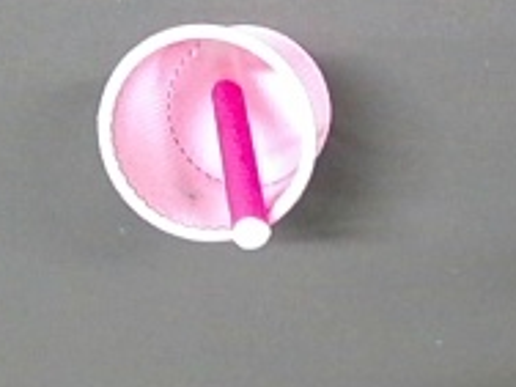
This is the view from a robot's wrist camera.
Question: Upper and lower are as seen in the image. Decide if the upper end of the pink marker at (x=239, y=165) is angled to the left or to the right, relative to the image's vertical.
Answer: to the left

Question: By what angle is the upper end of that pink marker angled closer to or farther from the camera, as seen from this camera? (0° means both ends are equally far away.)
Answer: 49° farther from the camera

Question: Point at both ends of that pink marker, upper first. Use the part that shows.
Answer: (x=225, y=80) and (x=254, y=249)

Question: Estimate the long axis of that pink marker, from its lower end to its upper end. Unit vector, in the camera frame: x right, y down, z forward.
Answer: [-0.12, -0.68, 0.73]

